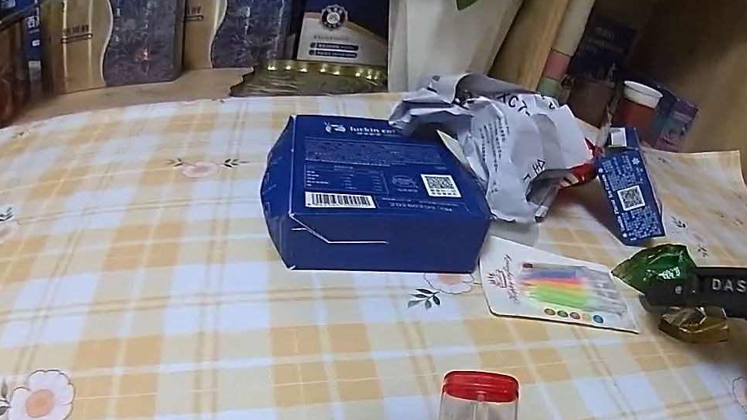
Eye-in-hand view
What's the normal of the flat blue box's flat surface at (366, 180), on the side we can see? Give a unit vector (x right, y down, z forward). (0.16, -0.85, -0.51)
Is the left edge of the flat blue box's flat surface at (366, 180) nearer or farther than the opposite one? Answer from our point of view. nearer
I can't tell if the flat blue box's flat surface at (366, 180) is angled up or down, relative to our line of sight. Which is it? up
